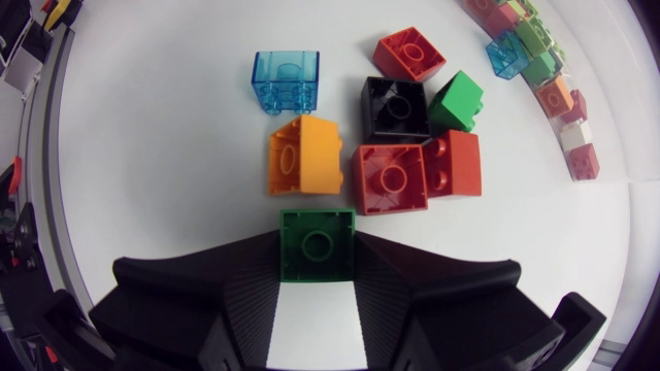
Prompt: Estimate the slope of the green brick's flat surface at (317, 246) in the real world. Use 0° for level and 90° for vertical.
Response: 5 degrees.

